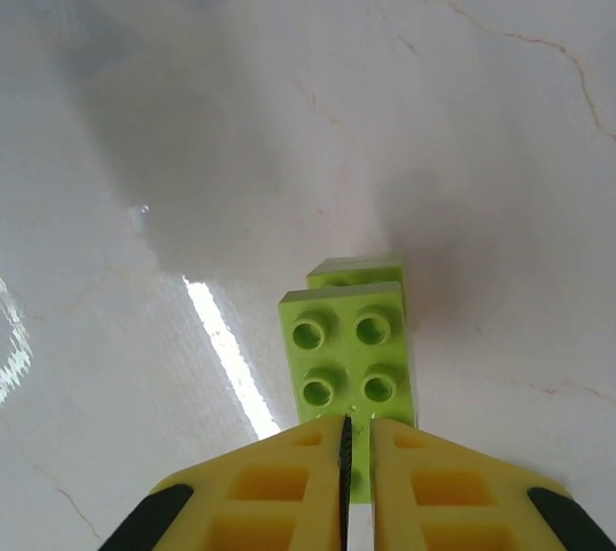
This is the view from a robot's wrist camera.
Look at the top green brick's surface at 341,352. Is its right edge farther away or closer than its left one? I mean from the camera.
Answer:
Closer.
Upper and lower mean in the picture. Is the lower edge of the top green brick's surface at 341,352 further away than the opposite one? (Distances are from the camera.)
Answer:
Yes.
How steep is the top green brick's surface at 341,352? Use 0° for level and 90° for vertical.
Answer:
2°.
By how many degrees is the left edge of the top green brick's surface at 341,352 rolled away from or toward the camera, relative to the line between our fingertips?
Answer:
Away by 7°.
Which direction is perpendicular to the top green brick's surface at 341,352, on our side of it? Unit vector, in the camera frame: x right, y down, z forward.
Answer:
x=-0.22, y=0.22, z=-0.95
